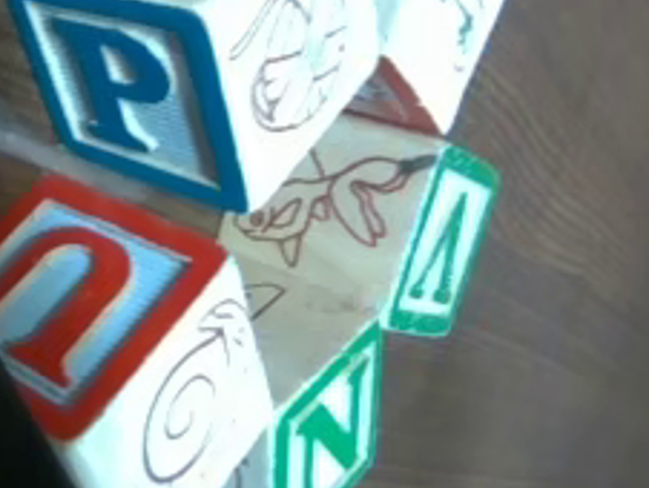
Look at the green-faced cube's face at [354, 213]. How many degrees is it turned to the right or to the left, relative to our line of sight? To the left by 21 deg
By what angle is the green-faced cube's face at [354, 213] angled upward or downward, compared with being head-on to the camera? Upward by 8 deg
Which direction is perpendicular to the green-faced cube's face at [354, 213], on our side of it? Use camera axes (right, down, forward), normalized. x=-0.38, y=-0.10, z=-0.92
